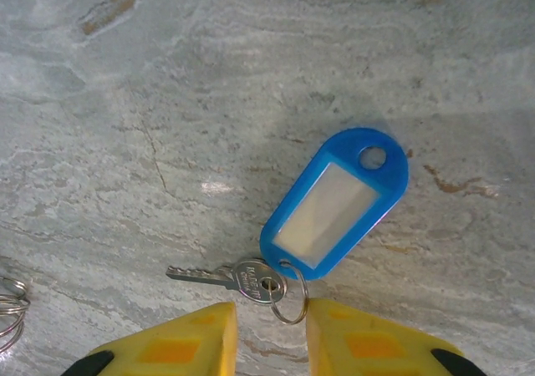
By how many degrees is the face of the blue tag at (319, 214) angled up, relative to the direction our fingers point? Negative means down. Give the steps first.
Normal (right, down, forward): (-0.36, 0.41, -0.84)
Fingers: (0.00, -0.41, 0.91)
Result: -1
